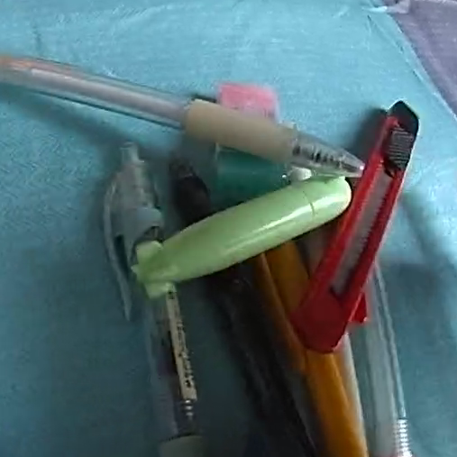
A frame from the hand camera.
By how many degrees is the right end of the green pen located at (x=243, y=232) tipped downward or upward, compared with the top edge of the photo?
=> 24° upward
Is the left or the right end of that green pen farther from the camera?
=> The right end
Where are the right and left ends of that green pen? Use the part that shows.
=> (x=350, y=186) and (x=137, y=279)
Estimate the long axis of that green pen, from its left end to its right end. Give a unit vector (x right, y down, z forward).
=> [0.81, -0.34, 0.48]
